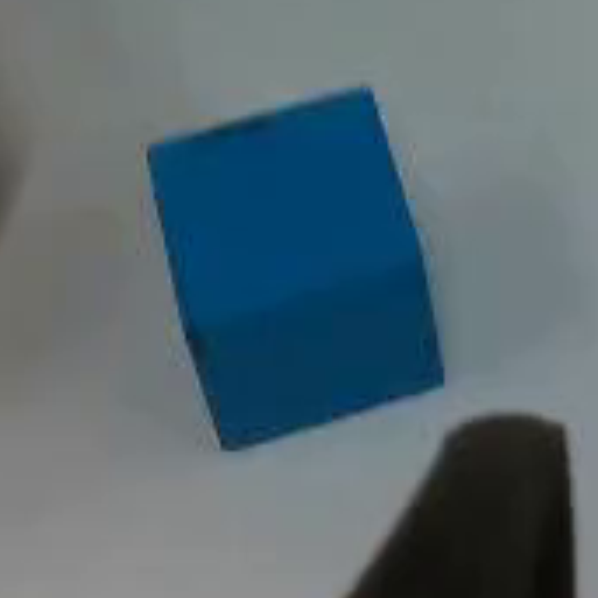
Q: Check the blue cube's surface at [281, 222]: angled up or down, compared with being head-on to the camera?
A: up
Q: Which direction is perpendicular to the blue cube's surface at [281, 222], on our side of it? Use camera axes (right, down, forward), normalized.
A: x=-0.16, y=-0.56, z=-0.81
